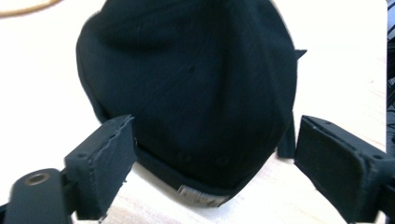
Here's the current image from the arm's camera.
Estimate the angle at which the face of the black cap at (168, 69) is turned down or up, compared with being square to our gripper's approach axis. 9° up
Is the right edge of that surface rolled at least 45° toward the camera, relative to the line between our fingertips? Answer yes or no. no
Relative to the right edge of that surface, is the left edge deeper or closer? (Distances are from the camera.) deeper
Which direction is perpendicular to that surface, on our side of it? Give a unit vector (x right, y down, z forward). [-0.34, 0.14, -0.93]
